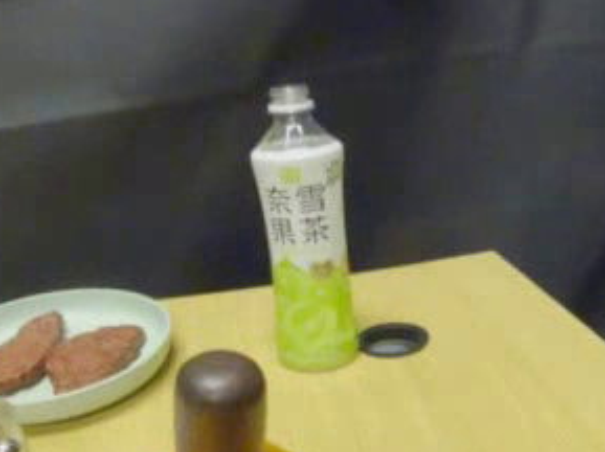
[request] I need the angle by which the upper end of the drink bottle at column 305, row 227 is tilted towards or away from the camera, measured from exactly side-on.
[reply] 12 degrees towards
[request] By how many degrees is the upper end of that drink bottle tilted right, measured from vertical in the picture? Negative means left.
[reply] -6
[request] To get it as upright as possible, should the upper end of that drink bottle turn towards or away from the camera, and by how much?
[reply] Turn it 7 degrees towards the camera
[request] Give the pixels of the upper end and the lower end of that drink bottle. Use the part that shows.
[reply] column 288, row 84 and column 319, row 370
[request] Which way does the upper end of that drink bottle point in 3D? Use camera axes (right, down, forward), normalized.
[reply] (-0.09, -0.98, -0.19)
